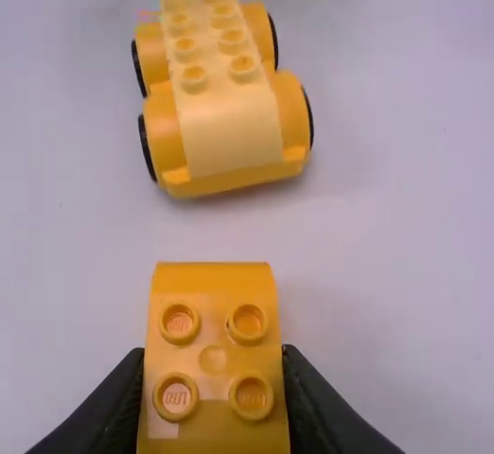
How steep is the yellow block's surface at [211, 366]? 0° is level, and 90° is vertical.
7°

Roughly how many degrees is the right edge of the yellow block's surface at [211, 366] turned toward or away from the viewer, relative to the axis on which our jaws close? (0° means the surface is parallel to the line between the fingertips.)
0°

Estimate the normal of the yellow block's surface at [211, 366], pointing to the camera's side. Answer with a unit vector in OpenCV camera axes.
(0.08, -0.44, -0.90)

